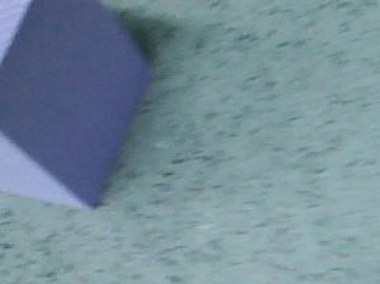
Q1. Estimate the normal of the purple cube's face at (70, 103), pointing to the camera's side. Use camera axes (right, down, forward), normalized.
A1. (0.89, 0.16, -0.42)

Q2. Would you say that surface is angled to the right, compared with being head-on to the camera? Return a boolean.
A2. True

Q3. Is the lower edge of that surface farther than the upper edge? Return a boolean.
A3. True

